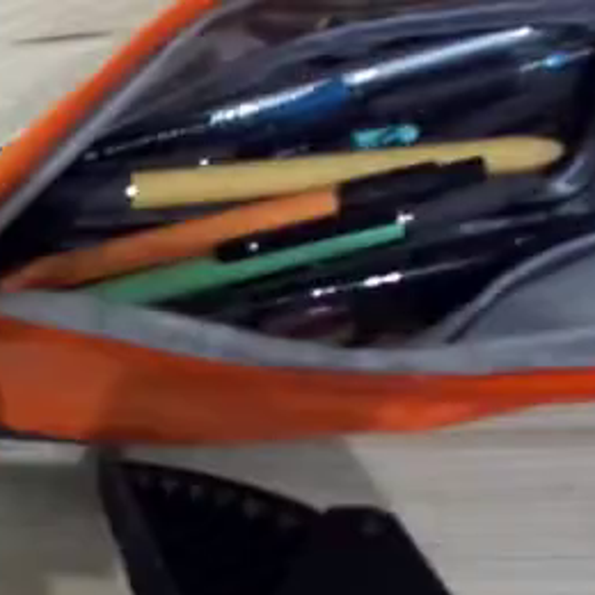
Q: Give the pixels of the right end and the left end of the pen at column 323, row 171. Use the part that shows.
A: column 564, row 139 and column 127, row 196
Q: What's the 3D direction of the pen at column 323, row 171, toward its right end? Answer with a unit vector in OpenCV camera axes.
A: x=0.94, y=-0.09, z=0.33
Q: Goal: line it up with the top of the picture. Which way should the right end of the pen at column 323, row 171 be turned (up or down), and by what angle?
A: Turn it down by 7 degrees
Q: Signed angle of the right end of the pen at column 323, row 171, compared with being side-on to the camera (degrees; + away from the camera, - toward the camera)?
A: 22
